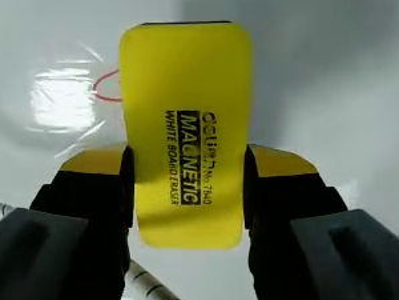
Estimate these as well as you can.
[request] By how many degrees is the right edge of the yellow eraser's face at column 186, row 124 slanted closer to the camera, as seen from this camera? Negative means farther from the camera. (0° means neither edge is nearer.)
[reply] 3
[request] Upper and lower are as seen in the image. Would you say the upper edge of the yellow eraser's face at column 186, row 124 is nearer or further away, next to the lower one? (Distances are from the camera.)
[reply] Nearer.
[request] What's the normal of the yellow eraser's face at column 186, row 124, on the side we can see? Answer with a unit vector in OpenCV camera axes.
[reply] x=-0.01, y=0.48, z=-0.88
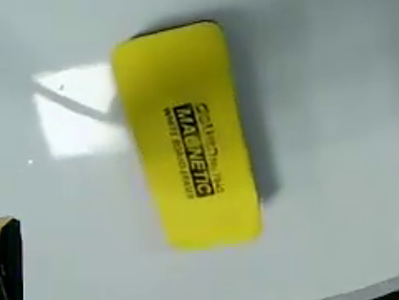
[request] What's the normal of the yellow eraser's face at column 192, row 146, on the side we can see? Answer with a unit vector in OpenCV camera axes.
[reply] x=-0.07, y=0.38, z=-0.92
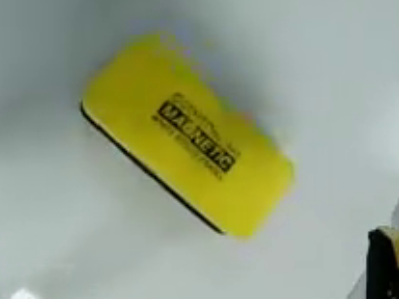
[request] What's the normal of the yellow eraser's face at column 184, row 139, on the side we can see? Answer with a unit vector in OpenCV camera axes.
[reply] x=0.27, y=-0.05, z=-0.96
